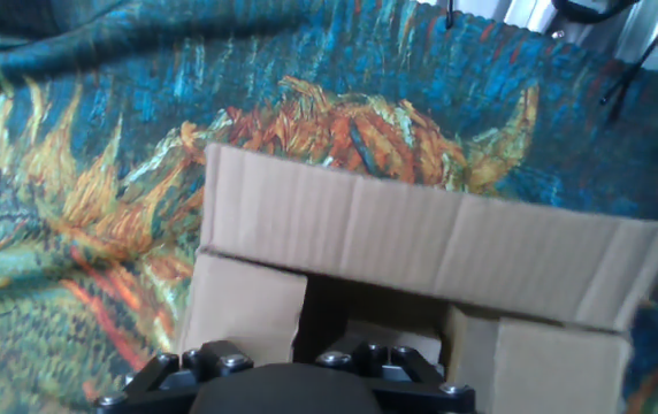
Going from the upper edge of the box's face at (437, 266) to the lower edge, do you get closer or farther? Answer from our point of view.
farther
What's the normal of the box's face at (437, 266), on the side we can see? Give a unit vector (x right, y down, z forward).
(-0.10, 0.39, -0.92)
